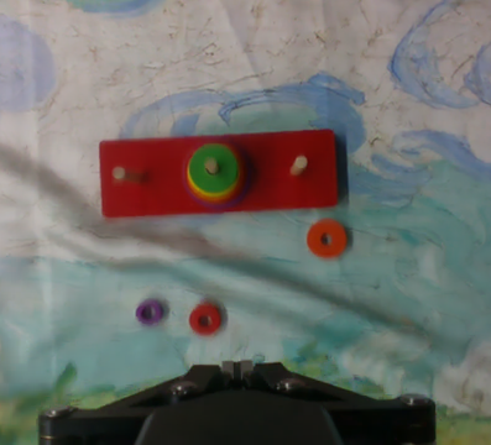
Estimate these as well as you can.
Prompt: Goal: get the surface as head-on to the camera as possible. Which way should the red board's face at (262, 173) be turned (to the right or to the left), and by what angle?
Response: 0 deg

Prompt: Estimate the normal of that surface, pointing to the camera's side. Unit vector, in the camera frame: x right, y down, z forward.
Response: (-0.03, -0.02, -1.00)

